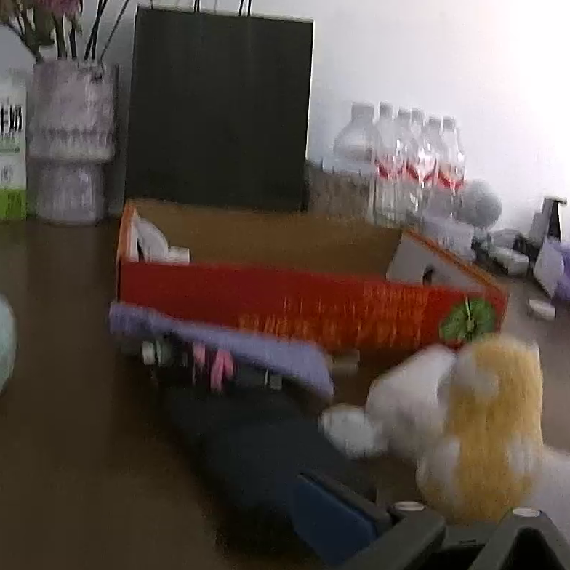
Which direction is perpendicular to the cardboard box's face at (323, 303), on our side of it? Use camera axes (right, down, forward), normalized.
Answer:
x=0.22, y=0.36, z=-0.91
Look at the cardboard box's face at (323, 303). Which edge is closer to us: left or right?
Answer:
the left edge
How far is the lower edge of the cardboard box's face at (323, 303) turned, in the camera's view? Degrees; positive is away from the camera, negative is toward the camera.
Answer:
24
